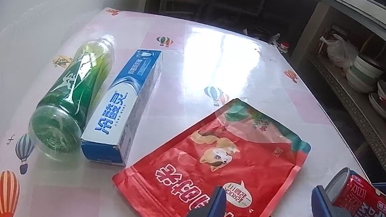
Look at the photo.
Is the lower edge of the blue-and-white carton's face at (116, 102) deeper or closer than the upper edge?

closer

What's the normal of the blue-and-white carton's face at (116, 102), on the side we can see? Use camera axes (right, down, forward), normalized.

[0.13, -0.75, -0.64]

